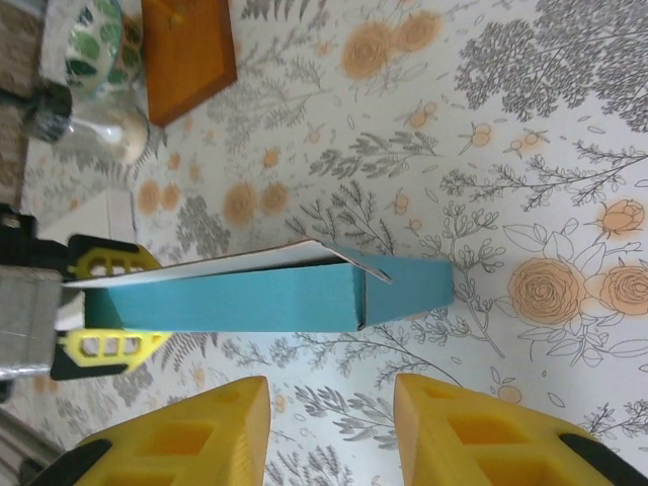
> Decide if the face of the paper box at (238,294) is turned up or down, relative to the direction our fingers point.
Up
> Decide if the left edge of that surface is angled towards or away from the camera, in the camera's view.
Away
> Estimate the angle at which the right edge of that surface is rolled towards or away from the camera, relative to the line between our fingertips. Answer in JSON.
{"direction": "towards", "degrees": 31}
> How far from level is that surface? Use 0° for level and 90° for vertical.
7 deg
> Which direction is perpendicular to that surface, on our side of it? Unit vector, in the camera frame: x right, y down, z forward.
[-0.52, 0.02, -0.85]
